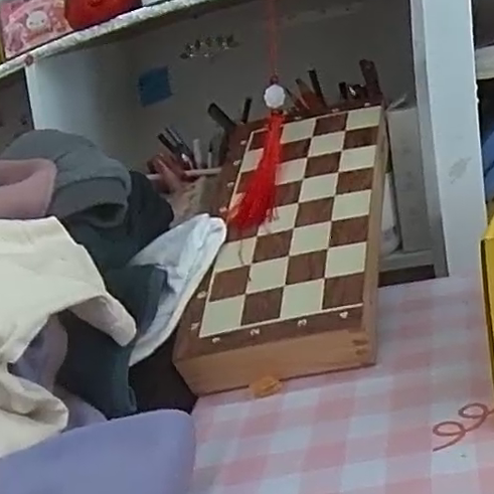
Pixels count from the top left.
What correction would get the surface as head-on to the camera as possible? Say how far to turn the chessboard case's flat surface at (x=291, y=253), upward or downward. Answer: turn it downward by 47 degrees
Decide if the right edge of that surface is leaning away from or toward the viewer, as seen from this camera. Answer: toward the viewer
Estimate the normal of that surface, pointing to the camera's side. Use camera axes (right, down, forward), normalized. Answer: (-0.33, -0.71, -0.62)
